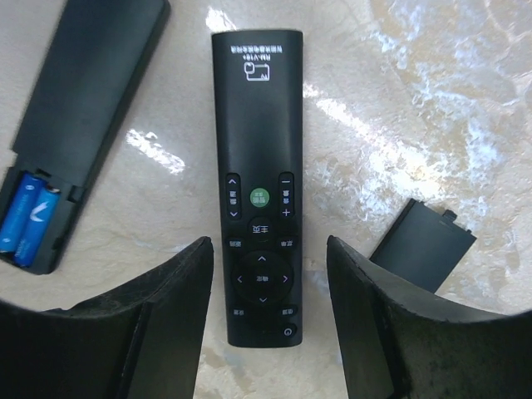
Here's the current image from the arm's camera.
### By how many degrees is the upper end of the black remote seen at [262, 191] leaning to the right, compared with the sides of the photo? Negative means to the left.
-1

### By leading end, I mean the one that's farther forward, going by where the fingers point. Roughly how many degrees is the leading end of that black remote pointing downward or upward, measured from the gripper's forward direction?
52° up

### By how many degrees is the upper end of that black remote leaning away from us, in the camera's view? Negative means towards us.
-12

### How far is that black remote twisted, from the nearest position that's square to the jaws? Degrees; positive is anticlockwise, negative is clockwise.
1

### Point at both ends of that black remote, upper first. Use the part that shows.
[258, 30] and [266, 347]

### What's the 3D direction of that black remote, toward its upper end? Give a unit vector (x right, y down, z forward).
[-0.02, -0.98, -0.20]

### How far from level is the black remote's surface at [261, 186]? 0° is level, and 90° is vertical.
1°

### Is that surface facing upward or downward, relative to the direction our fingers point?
Up

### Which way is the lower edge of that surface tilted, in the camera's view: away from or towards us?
Away

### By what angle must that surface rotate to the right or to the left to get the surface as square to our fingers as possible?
Turn it 2° right

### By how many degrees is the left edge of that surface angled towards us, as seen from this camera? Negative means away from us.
-3

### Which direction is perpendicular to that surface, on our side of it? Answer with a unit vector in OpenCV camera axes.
[-0.05, 0.21, -0.98]

